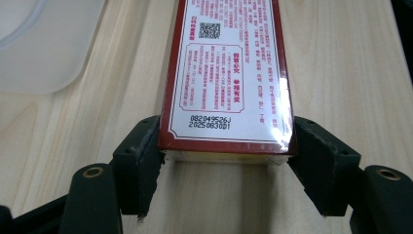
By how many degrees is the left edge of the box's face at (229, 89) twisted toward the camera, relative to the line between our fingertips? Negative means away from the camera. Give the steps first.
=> Normal (right, down, forward): [0.00, -0.34, -0.94]
Line between the fingertips: [1.00, 0.00, 0.00]
Result: 0
